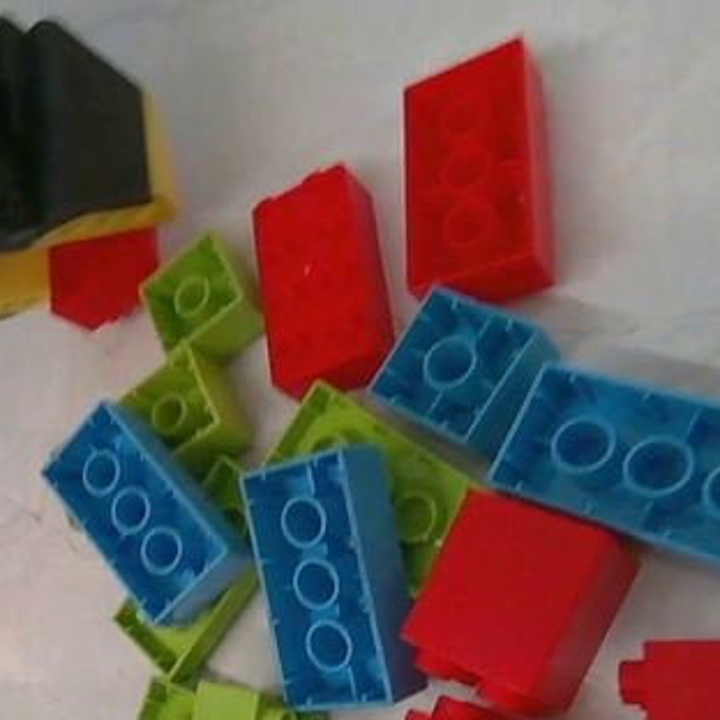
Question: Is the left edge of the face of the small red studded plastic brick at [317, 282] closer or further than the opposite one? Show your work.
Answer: Normal (right, down, forward): x=-0.42, y=-0.35, z=-0.84
Result: further

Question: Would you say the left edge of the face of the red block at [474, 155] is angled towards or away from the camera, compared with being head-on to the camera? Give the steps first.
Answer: Normal (right, down, forward): x=-0.43, y=-0.32, z=-0.84
Result: away from the camera

